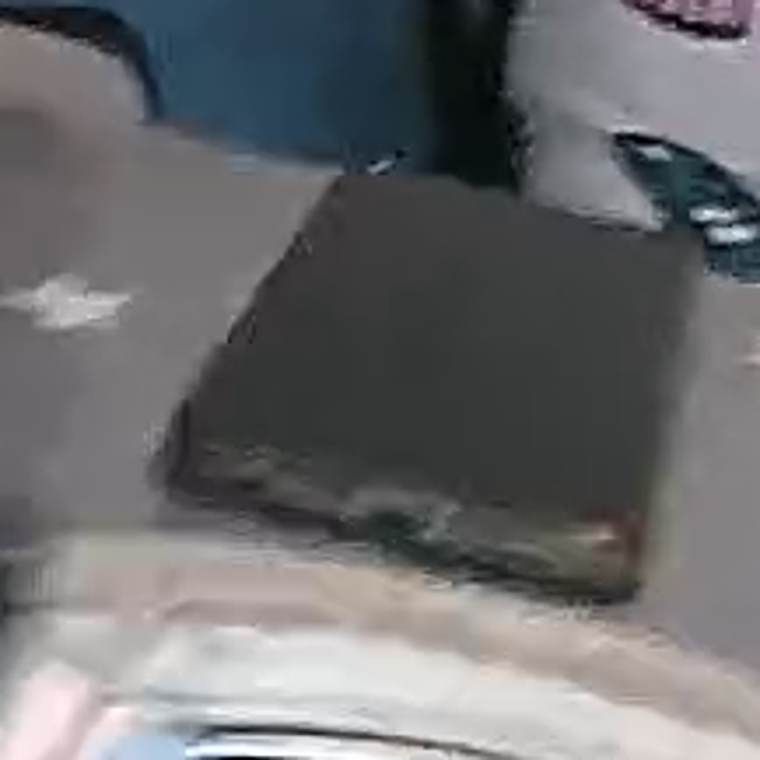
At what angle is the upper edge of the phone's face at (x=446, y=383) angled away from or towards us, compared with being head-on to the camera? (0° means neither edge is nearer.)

68° away

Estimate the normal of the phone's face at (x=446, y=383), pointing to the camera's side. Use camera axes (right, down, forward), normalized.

(0.11, -0.92, -0.37)

